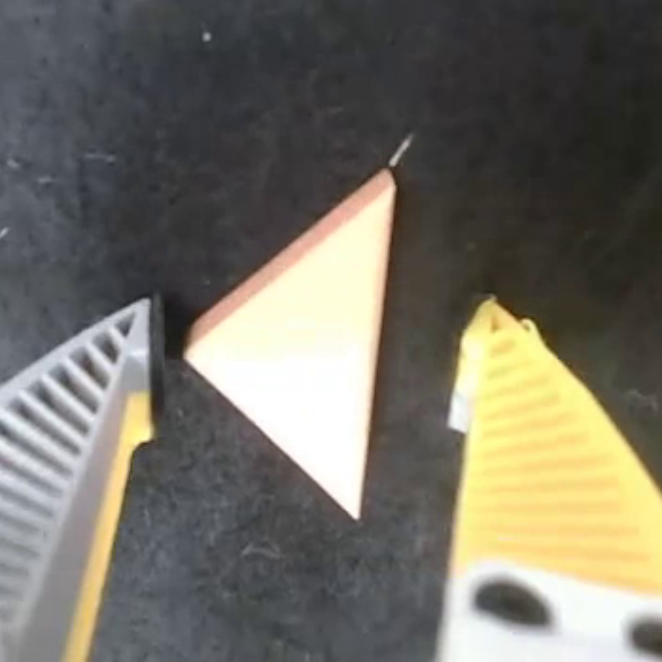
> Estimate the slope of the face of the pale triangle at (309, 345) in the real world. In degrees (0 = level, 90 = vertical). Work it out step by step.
Normal (right, down, forward): [0.13, 0.50, -0.85]
Up: [0.10, 0.56, -0.83]
Result: 4°.
